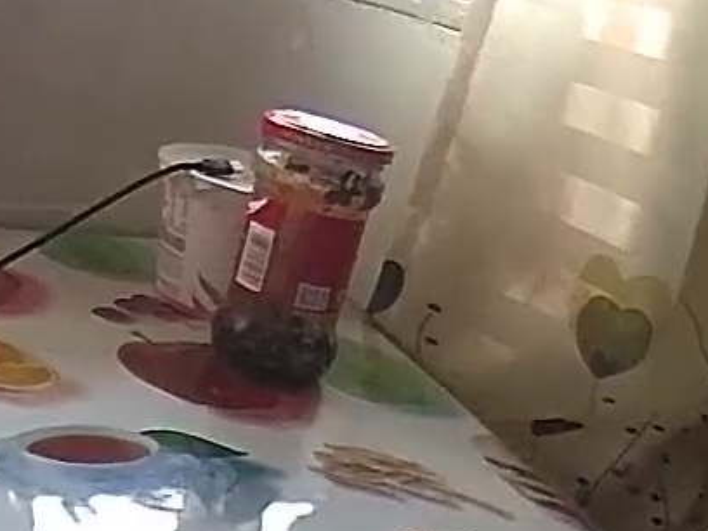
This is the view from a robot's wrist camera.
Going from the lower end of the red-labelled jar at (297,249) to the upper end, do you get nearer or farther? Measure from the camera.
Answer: Nearer.
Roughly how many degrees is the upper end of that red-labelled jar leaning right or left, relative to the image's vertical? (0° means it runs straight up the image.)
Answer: 15° right.
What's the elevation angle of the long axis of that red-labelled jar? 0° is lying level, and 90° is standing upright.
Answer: 89°.
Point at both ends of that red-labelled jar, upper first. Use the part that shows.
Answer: (331,118) and (262,381)
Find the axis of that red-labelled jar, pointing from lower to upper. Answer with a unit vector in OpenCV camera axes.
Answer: [0.28, -0.93, -0.24]
